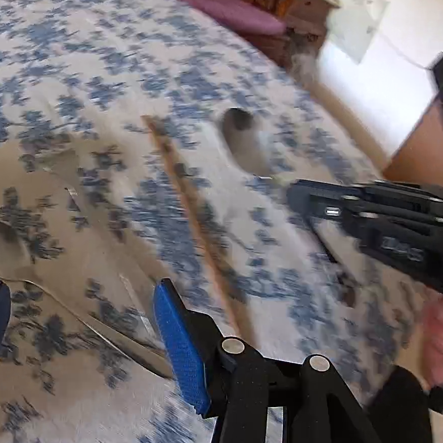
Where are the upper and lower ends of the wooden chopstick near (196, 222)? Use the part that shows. (147, 114) and (235, 333)
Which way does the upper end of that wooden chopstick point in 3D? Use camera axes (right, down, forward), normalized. x=-0.38, y=-0.84, z=0.39
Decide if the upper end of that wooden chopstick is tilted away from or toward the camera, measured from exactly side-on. Away
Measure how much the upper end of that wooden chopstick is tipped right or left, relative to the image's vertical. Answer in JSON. {"direction": "left", "degrees": 22}
